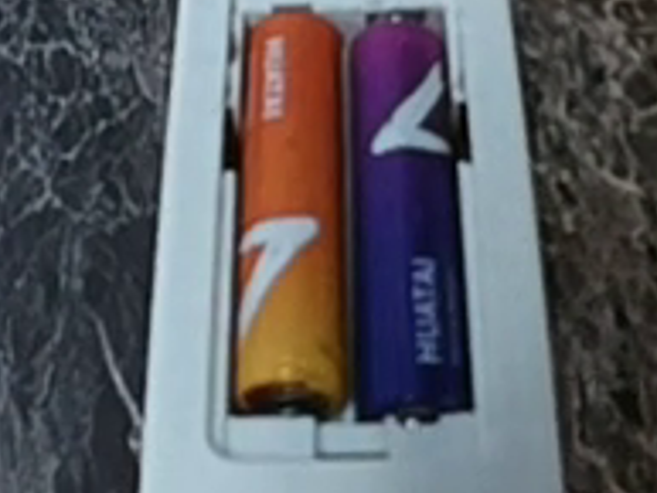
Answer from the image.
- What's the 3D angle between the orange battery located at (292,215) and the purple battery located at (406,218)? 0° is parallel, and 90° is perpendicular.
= 2 degrees
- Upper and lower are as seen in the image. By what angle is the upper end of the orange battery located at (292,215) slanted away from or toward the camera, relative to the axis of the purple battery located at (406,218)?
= away from the camera by 1 degree
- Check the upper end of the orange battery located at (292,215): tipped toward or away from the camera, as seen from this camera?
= away from the camera
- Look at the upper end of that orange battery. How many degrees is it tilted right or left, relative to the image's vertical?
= left by 1 degree
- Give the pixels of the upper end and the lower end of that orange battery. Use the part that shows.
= (290,15) and (296,416)
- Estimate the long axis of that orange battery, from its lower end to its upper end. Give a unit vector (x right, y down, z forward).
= x=-0.03, y=-0.86, z=0.51
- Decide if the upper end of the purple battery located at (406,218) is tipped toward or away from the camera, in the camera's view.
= away from the camera
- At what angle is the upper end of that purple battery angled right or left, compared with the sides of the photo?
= left by 2 degrees
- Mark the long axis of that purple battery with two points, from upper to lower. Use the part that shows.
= (398,19) and (413,418)
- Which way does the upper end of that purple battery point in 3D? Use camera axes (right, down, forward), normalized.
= x=0.00, y=-0.87, z=0.50
